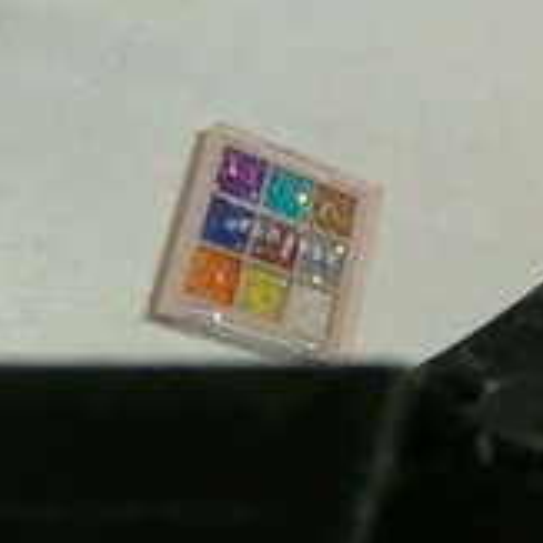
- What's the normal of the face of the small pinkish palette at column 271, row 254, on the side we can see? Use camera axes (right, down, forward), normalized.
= x=0.51, y=-0.23, z=-0.83
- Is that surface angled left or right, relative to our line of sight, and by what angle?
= Right by 32°
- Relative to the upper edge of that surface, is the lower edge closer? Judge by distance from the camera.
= Yes
